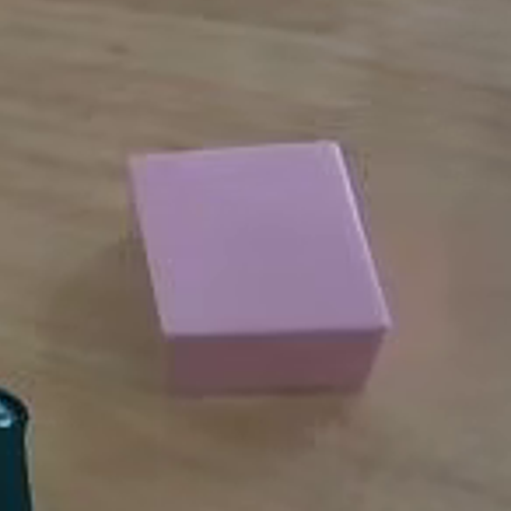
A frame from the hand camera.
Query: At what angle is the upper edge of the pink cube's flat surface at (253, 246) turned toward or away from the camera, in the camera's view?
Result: away from the camera by 22 deg
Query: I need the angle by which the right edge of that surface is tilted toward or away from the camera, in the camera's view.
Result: away from the camera by 3 deg
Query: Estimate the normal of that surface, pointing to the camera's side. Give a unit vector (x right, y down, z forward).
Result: x=0.05, y=-0.37, z=-0.93
